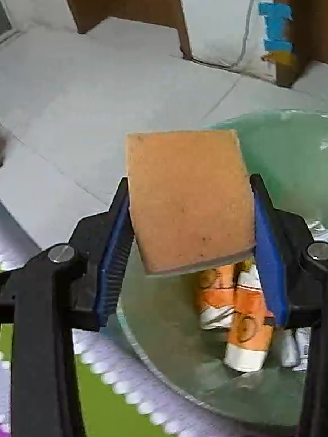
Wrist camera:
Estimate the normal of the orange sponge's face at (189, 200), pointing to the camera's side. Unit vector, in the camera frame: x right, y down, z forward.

(0.01, -0.29, -0.96)

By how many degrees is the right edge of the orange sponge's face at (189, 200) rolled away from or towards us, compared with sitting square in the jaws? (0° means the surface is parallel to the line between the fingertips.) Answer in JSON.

{"direction": "away", "degrees": 4}

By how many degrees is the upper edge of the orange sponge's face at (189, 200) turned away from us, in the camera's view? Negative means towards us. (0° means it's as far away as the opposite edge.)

20

